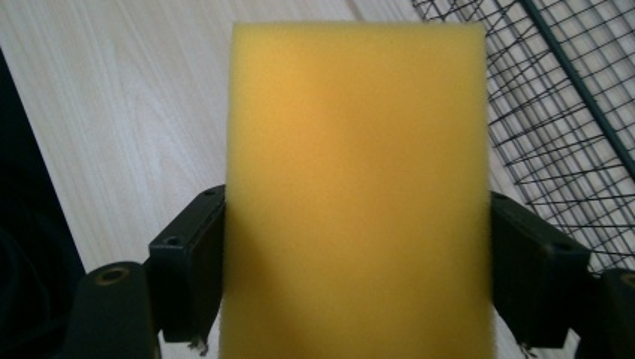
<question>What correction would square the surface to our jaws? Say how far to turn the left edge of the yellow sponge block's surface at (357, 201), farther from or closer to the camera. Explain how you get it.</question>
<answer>Normal (right, down, forward): x=0.00, y=-0.05, z=-1.00
Line between the fingertips: x=1.00, y=0.01, z=0.01
Result: turn it closer to the camera by 1 degree</answer>
